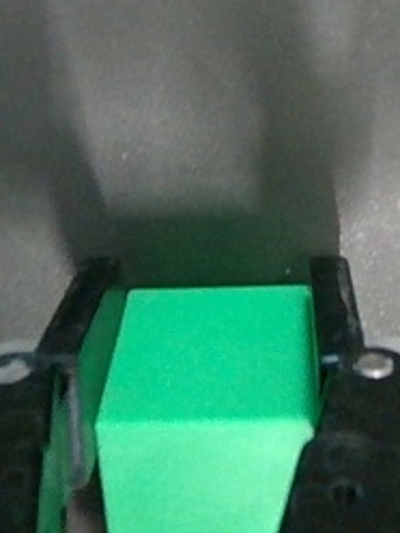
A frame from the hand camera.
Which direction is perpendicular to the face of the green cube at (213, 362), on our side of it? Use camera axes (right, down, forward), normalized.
(-0.07, -0.80, -0.60)
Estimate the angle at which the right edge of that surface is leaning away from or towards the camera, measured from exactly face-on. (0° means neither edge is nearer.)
5 deg towards.
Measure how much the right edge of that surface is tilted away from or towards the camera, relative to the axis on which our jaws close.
1 deg towards.
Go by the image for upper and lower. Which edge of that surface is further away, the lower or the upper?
Upper.
